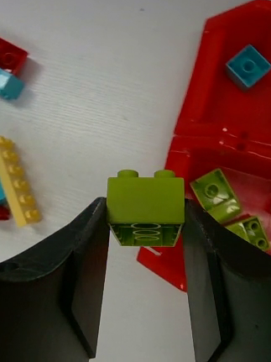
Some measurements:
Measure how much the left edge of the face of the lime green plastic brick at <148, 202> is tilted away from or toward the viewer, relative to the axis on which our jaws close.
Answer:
away from the viewer by 1 deg
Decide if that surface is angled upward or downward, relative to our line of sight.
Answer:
upward
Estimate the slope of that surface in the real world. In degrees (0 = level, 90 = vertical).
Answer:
15 deg
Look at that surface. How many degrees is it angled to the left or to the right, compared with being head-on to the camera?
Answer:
to the left by 2 deg
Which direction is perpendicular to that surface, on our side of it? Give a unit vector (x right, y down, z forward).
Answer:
(-0.07, -0.32, -0.95)
